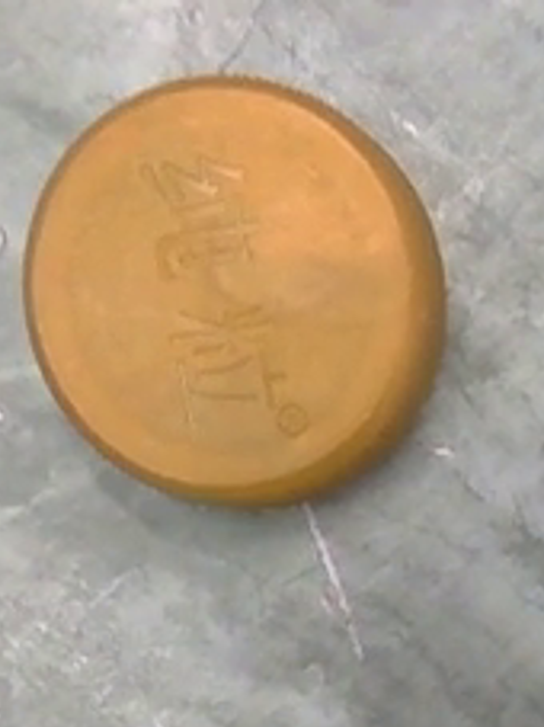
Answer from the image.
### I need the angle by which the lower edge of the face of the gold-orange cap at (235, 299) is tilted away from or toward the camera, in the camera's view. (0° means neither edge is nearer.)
6° toward the camera

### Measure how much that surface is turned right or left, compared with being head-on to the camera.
11° left

